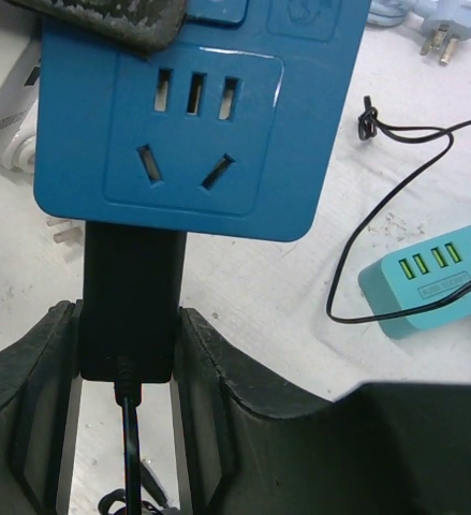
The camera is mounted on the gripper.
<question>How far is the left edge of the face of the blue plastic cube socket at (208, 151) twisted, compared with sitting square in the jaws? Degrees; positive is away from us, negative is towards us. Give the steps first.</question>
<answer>Normal (right, down, forward): [0.19, 0.36, -0.91]
Line between the fingertips: [0.98, 0.00, 0.22]
Result: 1</answer>
